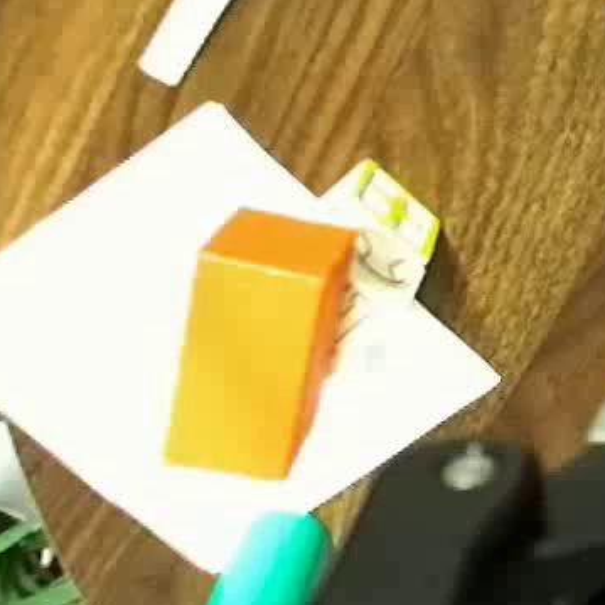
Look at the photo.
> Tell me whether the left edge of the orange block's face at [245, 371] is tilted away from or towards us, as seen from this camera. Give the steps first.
Normal (right, down, forward): x=-0.25, y=0.44, z=-0.86
Result: Away
